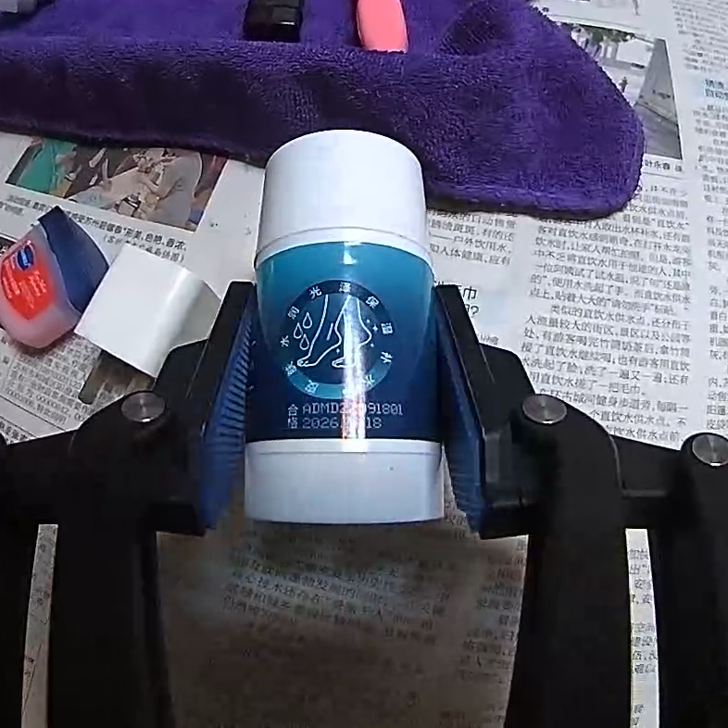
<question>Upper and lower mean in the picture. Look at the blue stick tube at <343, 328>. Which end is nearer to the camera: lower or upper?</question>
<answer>lower</answer>
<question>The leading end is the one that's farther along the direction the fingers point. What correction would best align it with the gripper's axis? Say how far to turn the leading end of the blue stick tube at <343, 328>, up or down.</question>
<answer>turn it 42° down</answer>
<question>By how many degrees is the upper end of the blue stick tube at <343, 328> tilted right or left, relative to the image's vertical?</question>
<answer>0°</answer>
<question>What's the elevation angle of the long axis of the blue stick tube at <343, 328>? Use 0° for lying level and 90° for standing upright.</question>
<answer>3°</answer>
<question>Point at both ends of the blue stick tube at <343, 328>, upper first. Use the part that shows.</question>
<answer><342, 131> and <344, 523></answer>
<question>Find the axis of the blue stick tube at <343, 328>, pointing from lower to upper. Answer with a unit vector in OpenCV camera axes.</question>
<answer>(-0.02, -0.98, 0.21)</answer>
